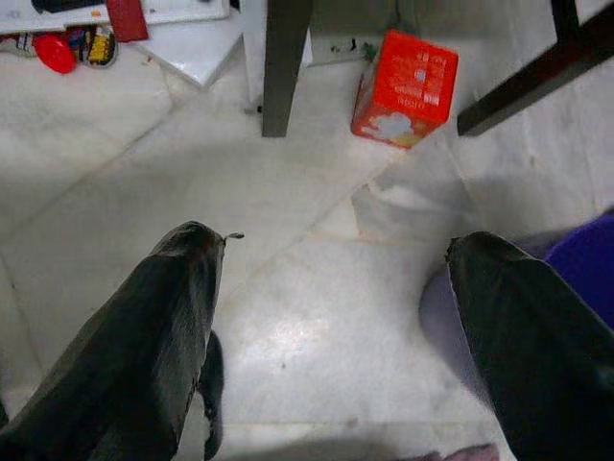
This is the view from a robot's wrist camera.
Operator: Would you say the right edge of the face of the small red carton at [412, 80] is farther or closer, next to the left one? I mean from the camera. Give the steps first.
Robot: Normal (right, down, forward): (0.11, 0.01, -0.99)
Result: Farther.
